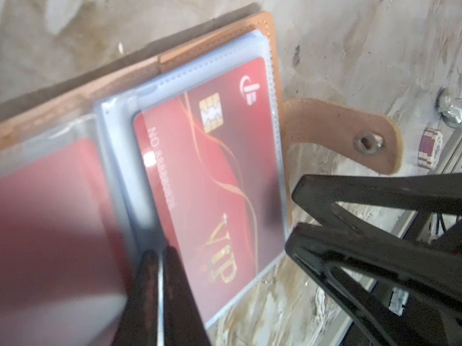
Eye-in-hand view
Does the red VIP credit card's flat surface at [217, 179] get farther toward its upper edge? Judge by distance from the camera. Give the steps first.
Normal (right, down, forward): [0.70, 0.28, -0.65]
Result: no
